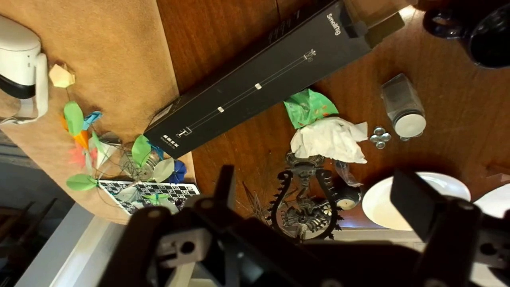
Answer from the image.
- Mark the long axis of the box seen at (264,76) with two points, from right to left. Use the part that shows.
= (393,0) and (150,143)
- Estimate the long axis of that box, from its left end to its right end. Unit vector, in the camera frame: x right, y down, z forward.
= [0.78, -0.35, -0.52]
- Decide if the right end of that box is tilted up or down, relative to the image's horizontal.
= up
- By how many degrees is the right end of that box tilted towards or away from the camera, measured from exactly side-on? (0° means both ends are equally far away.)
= 29 degrees towards
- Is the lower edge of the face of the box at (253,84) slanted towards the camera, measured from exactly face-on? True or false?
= false
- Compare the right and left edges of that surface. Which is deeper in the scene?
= left
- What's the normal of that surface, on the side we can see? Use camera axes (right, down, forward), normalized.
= [-0.17, 0.68, -0.71]
